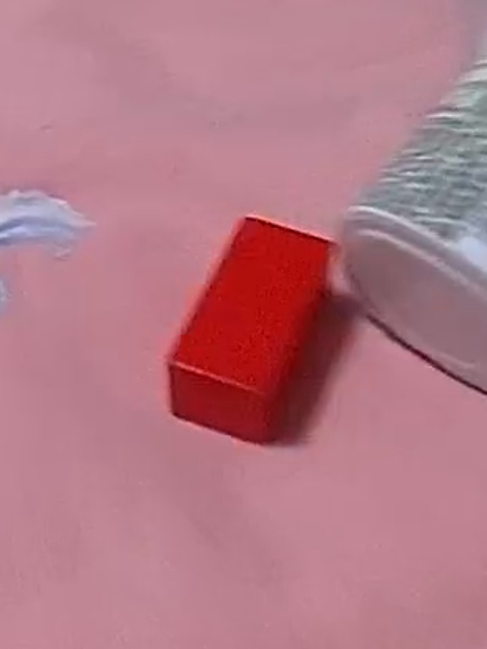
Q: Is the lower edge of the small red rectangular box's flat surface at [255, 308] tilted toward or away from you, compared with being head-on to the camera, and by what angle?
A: toward me by 35°
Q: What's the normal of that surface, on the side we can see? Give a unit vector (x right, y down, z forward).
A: x=-0.04, y=-0.56, z=-0.83
